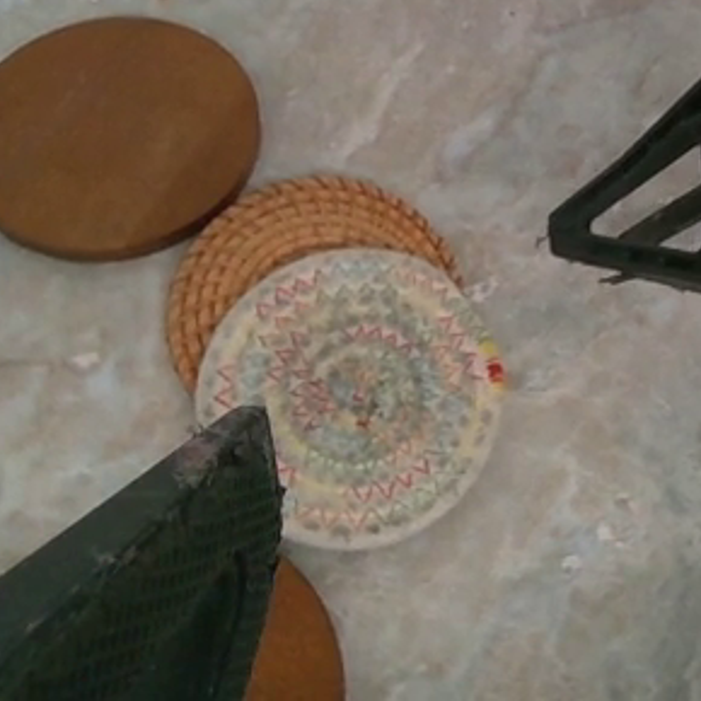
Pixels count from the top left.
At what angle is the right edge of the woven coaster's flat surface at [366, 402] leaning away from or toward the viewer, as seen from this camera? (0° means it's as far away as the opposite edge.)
0°.
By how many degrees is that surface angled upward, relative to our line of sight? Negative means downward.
19
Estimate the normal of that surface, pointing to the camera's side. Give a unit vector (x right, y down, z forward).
[-0.02, -0.37, -0.93]
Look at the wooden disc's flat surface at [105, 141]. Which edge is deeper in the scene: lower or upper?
The upper edge.
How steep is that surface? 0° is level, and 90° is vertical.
1°.
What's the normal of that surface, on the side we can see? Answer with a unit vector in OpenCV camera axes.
[0.00, -0.35, -0.94]
